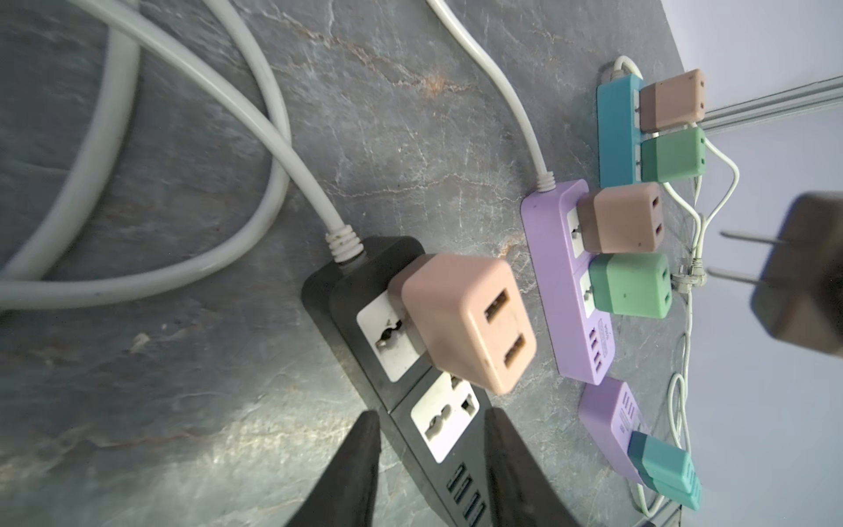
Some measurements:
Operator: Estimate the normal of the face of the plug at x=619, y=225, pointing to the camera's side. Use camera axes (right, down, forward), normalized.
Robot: x=-0.72, y=0.42, z=-0.55
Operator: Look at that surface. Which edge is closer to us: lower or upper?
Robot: the upper edge
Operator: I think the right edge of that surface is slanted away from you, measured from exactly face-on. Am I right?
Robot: nope
